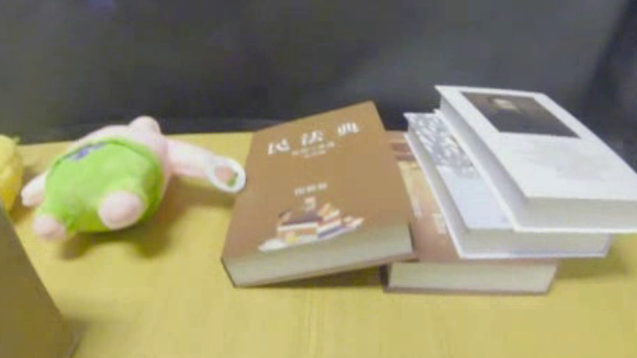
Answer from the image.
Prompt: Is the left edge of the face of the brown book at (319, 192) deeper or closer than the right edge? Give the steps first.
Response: Normal (right, down, forward): [-0.27, -0.82, -0.50]
Result: deeper

